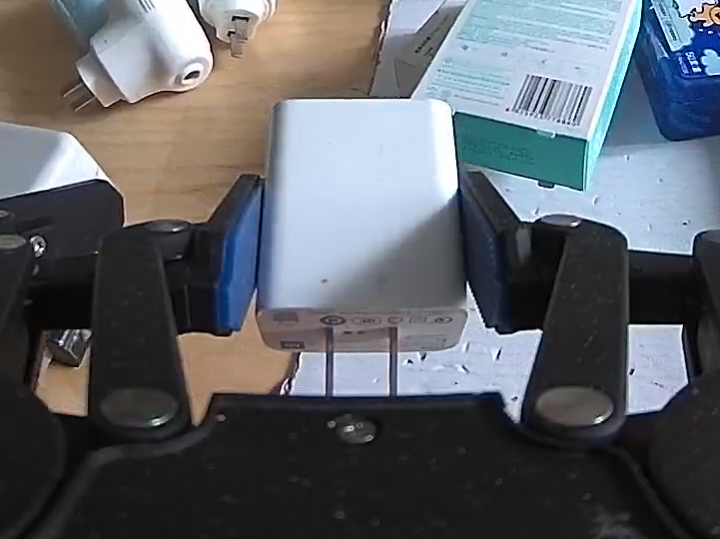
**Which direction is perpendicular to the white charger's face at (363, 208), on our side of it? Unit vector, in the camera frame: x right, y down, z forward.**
x=-0.02, y=-0.40, z=-0.92

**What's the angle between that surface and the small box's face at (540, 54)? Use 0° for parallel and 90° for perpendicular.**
12 deg

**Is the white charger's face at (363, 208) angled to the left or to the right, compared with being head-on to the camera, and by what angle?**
left by 1 deg

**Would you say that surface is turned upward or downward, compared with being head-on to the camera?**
up

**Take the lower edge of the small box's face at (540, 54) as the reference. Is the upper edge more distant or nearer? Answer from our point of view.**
more distant

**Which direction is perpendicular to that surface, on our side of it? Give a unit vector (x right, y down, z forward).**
x=-0.19, y=-0.50, z=-0.84

